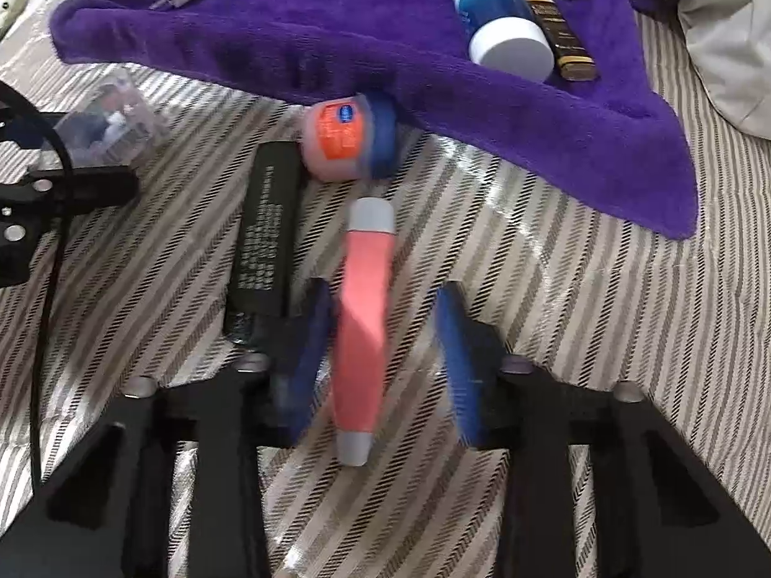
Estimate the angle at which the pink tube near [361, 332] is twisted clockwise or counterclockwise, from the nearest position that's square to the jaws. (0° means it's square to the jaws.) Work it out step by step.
Ends: upper [372, 197]; lower [351, 466]
Axis, lower to upper (right, down, forward): x=0.06, y=-0.98, z=0.21
Fingers: x=0.00, y=-0.49, z=0.87
Result: Clockwise by 5°.
